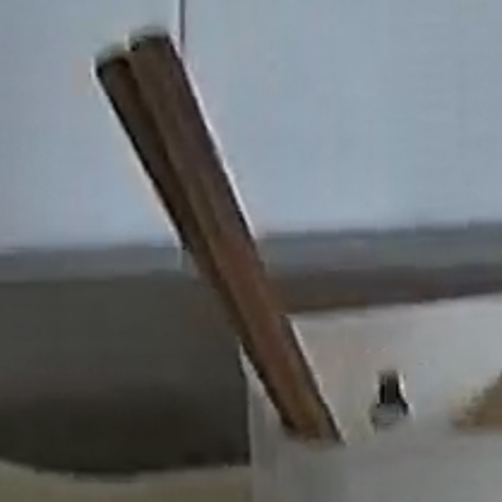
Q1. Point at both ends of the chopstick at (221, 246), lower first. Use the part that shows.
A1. (322, 447) and (128, 41)

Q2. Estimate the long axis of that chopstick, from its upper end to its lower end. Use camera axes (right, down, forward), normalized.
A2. x=0.33, y=0.69, z=0.64

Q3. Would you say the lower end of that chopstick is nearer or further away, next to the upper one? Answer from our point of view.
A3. Further away.

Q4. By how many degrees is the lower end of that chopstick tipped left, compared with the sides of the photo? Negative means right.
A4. -26

